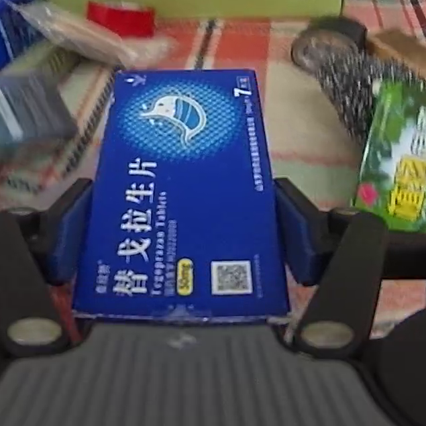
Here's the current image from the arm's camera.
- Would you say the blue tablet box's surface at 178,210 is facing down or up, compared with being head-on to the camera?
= up
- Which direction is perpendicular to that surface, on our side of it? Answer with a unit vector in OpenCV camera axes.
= x=0.02, y=-0.59, z=-0.81
